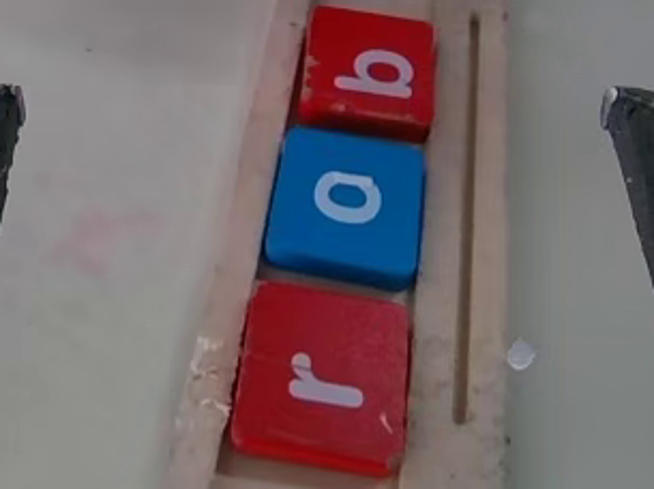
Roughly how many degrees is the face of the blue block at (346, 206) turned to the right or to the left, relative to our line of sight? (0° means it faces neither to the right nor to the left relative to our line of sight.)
to the right by 8 degrees
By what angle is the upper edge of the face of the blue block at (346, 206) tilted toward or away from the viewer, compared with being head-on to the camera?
away from the viewer by 28 degrees
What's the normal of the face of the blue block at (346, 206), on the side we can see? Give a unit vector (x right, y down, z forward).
(0.10, -0.43, -0.90)
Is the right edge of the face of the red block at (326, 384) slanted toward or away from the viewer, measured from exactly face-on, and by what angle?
away from the viewer by 7 degrees
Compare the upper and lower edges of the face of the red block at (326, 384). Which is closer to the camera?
the lower edge
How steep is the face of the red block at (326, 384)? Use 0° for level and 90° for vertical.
2 degrees
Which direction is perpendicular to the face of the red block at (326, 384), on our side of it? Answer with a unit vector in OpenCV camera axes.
(0.12, -0.42, -0.90)
